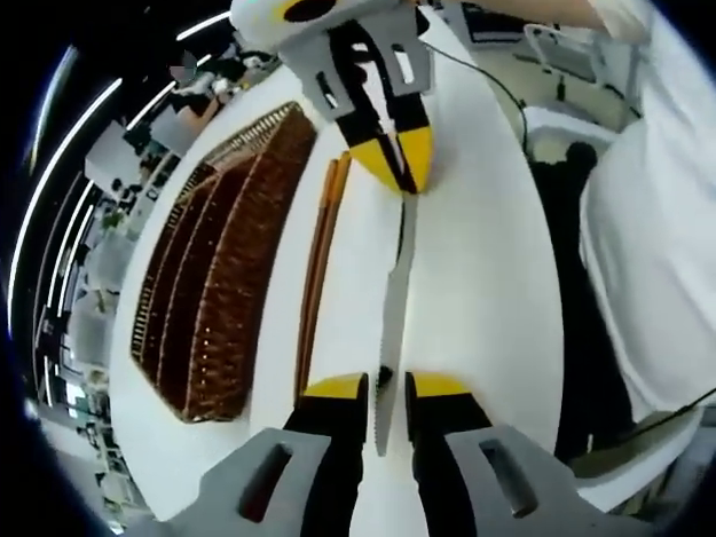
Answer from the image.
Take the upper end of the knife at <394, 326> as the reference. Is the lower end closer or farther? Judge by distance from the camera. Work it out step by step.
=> Ends: lower <374, 455>; upper <410, 195>
Axis, upper to lower (right, down, forward): x=-0.18, y=0.92, z=-0.36
Result: Closer
